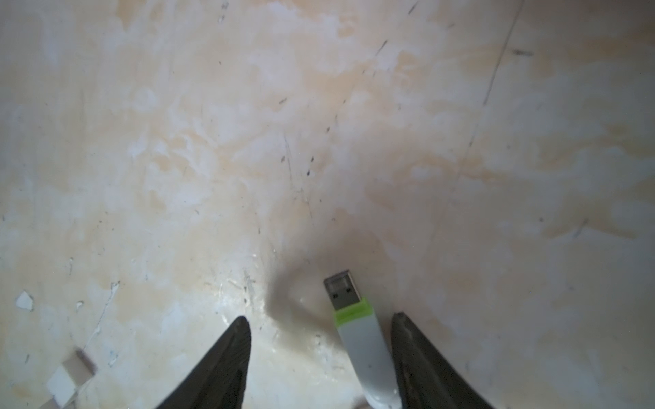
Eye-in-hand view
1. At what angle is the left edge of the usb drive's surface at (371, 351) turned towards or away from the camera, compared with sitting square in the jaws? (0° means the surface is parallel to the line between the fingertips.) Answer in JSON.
{"direction": "away", "degrees": 12}
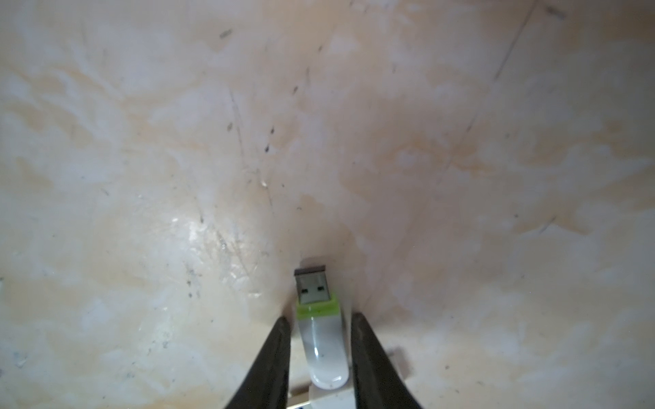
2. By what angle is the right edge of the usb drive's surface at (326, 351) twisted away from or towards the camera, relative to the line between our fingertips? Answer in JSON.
{"direction": "away", "degrees": 5}
